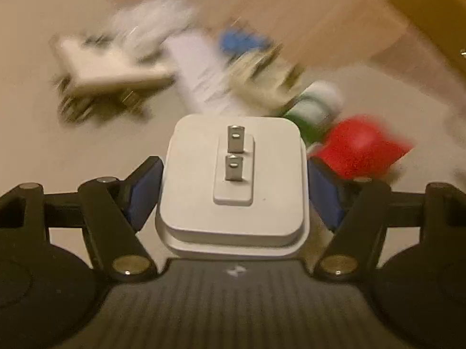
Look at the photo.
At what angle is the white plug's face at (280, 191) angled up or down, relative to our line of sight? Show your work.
Normal (right, down, forward): [-0.01, -0.47, -0.88]
Result: Up by 25 degrees.
